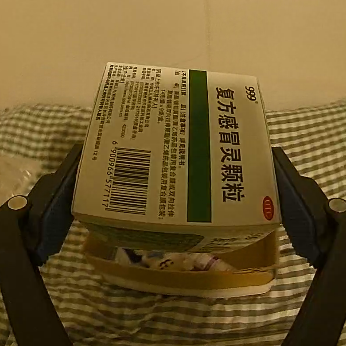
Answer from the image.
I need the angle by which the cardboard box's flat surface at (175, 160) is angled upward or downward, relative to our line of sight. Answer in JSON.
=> {"direction": "up", "degrees": 25}
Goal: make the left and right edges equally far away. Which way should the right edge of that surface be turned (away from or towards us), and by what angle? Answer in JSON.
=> {"turn": "towards", "degrees": 3}
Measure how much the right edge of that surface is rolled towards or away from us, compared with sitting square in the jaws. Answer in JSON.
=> {"direction": "away", "degrees": 3}
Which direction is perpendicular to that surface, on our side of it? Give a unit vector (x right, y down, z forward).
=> x=0.04, y=-0.38, z=-0.92
